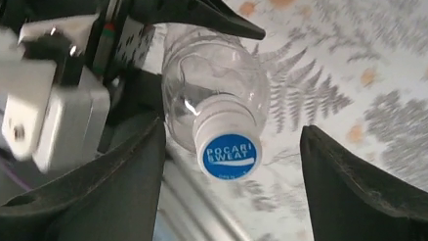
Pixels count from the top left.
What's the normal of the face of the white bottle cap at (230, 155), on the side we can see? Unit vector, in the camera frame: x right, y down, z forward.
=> [0.07, 0.44, -0.90]
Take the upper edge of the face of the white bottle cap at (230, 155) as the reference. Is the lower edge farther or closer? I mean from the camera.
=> Farther.
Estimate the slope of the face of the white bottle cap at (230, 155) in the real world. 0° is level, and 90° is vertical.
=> 53 degrees.
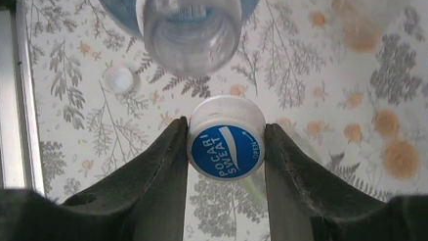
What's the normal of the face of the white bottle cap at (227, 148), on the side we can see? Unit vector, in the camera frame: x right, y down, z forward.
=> [-0.04, 0.56, -0.83]
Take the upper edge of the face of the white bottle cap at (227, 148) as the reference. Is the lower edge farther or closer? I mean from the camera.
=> Farther.
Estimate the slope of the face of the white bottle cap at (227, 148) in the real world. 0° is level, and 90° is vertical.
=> 46 degrees.
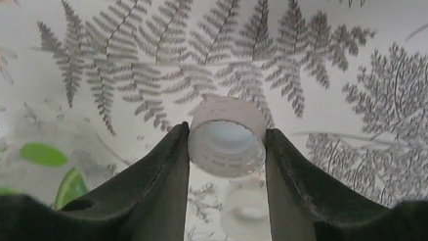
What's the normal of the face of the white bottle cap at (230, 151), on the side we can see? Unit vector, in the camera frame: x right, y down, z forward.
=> [-0.05, 0.30, -0.95]
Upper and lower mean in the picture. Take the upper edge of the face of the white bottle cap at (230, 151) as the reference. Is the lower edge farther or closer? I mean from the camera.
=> Farther.
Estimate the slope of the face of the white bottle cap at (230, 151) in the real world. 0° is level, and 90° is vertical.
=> 20 degrees.
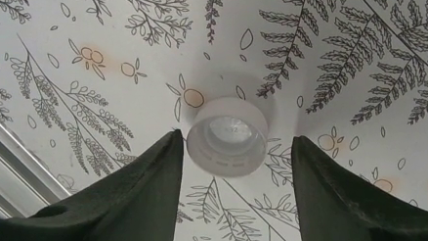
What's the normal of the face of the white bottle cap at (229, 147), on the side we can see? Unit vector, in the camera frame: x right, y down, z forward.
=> [-0.15, 0.20, -0.97]
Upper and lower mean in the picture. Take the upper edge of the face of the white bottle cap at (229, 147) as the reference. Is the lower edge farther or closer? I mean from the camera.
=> Farther.
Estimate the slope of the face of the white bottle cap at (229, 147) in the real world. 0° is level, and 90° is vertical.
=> 23 degrees.
